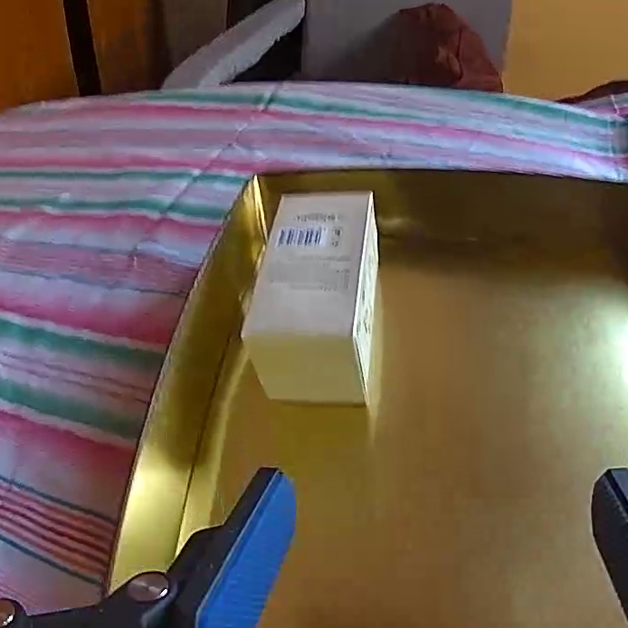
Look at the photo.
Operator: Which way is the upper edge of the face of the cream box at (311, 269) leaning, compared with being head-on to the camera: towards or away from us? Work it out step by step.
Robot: Normal (right, down, forward): (-0.12, -0.62, -0.78)
Result: Away
